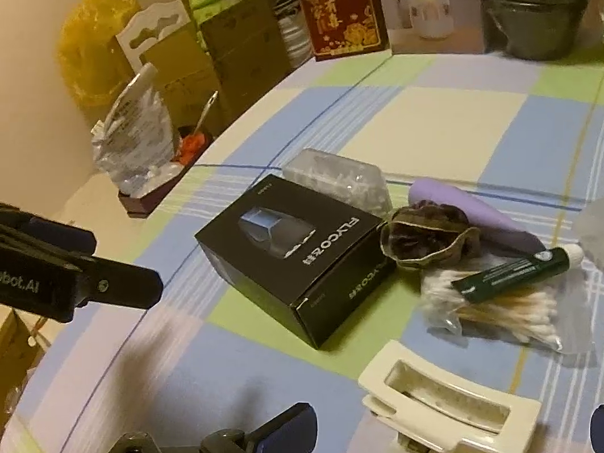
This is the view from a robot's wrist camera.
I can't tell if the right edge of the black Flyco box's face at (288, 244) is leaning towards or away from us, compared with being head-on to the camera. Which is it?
towards us
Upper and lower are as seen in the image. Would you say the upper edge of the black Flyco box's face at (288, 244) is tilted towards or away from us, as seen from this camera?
away from us
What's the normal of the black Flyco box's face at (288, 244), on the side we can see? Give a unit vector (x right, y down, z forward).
(-0.35, -0.73, -0.59)
